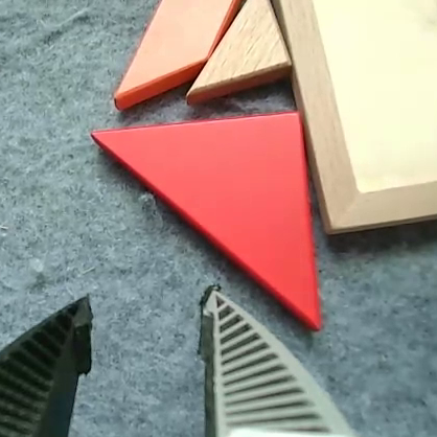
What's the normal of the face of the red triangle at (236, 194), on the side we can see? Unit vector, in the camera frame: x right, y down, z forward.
[0.00, -0.23, -0.97]

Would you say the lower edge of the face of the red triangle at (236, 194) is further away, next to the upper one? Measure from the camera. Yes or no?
no

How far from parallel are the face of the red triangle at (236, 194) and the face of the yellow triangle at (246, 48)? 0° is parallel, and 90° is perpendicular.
1 degree

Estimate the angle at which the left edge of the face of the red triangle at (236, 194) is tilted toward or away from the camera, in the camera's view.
2 degrees toward

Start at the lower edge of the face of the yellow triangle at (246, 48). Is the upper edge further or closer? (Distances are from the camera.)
further

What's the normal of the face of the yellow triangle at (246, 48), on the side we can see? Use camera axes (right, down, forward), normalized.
[-0.01, -0.25, -0.97]

